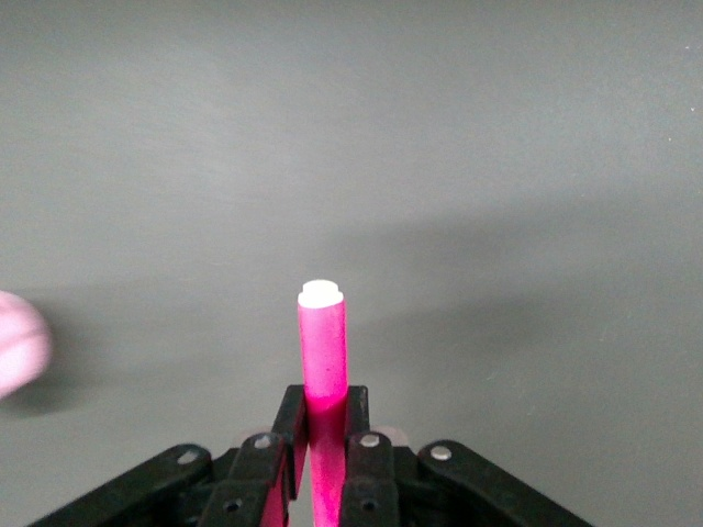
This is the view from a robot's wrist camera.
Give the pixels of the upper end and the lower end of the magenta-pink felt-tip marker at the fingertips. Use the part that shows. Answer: (321, 280) and (331, 526)
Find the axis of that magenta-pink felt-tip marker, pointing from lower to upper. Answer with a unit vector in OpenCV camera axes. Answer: x=-0.02, y=-0.97, z=-0.23
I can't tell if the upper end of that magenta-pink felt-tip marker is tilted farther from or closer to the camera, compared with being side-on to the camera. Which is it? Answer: closer
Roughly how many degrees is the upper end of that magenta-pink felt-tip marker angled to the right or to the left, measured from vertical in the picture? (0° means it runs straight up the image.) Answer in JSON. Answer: {"direction": "left", "degrees": 2}
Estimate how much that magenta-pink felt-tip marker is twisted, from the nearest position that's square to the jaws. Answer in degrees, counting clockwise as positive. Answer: 0
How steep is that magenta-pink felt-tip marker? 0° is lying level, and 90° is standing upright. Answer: 2 deg
